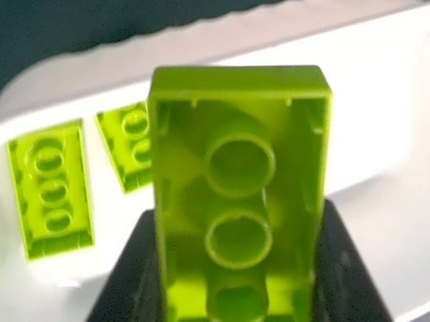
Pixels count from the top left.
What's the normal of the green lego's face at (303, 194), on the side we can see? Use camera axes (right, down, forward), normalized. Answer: x=0.01, y=0.57, z=-0.82
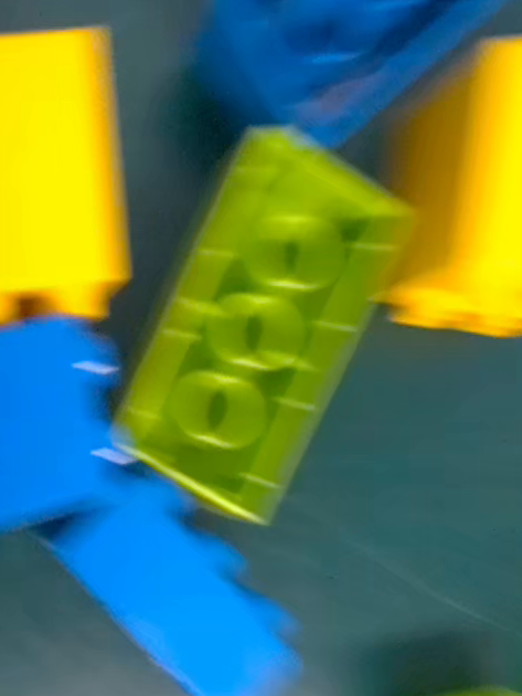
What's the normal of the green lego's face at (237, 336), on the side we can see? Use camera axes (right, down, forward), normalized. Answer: x=0.39, y=-0.13, z=-0.91
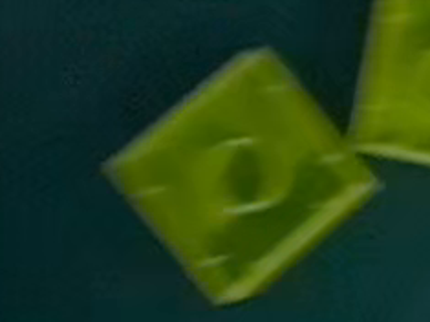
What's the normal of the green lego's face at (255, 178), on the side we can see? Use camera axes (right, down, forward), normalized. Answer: x=-0.21, y=0.00, z=-0.98
